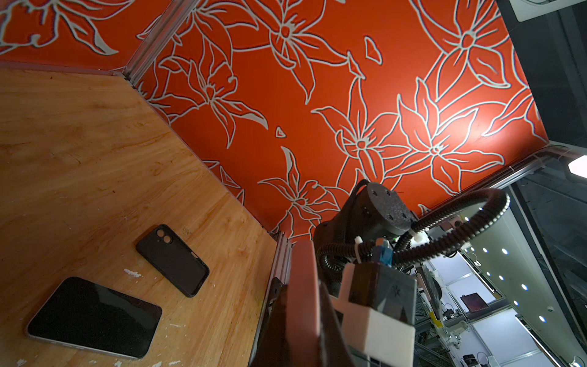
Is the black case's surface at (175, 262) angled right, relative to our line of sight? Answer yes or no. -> yes
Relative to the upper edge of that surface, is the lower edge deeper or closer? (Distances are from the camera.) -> closer
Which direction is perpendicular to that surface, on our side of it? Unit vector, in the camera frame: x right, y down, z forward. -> [0.78, -0.56, -0.30]
